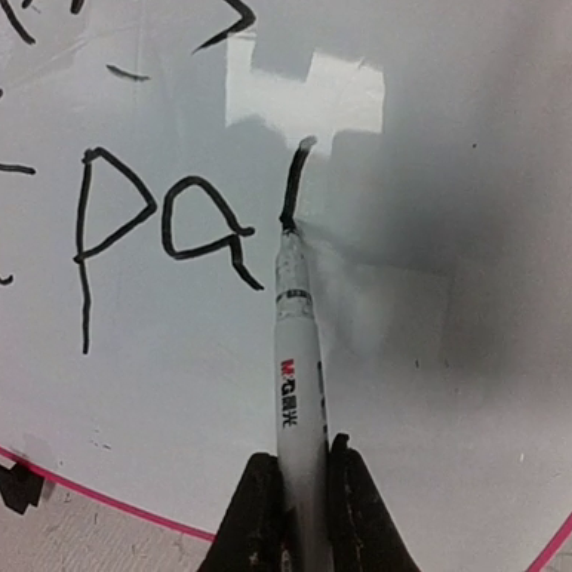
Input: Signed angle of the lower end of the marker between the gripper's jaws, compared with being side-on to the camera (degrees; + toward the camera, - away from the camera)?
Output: 42
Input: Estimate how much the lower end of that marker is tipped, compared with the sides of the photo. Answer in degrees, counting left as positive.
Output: -4
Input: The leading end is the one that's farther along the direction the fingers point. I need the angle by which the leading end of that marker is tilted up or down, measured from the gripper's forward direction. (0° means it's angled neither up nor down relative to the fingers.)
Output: 14° up
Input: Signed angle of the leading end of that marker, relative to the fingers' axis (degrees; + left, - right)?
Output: 3
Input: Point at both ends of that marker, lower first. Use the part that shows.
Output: 311,571 and 285,138
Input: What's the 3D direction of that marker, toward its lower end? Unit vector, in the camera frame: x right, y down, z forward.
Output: [0.03, 0.74, -0.67]
